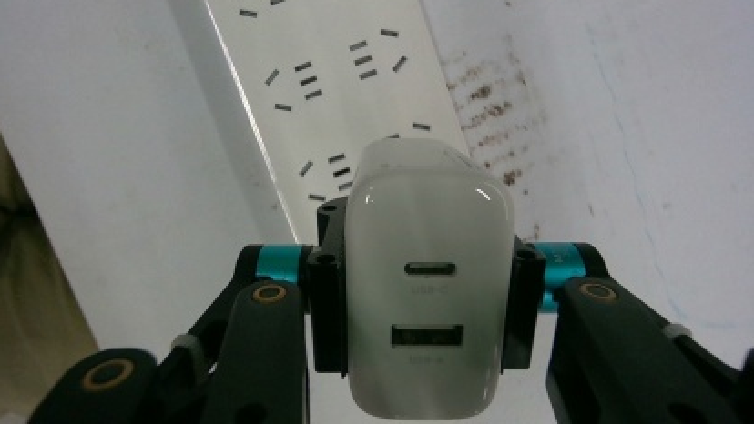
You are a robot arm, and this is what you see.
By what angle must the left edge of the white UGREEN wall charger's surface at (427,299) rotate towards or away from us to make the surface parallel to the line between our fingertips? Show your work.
Normal (right, down, forward): (0.00, 0.26, -0.97)
Line between the fingertips: (1.00, 0.00, 0.03)
Result: turn it towards us by 2°
